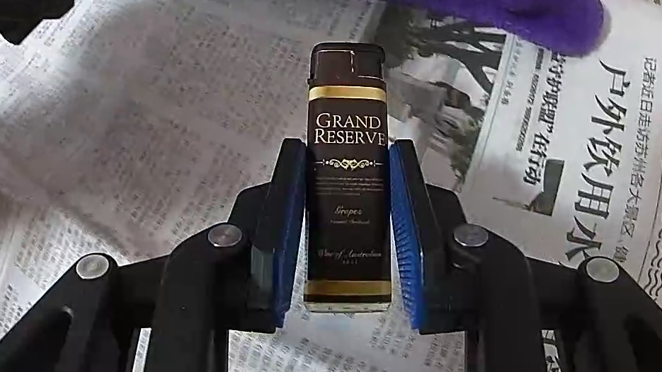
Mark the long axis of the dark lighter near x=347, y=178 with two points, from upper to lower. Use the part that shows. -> x=346, y=42 and x=347, y=312
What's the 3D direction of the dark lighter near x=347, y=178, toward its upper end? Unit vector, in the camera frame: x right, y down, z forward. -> (0.01, -0.98, 0.18)
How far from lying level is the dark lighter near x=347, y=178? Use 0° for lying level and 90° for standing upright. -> 1 deg
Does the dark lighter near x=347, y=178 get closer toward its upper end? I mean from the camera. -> no
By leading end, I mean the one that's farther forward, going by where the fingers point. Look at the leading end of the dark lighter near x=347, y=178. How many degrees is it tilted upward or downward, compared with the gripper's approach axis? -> upward by 46 deg
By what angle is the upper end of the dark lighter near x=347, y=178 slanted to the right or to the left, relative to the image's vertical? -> 0 deg
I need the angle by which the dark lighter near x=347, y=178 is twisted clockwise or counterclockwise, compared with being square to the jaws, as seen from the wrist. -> 0 deg
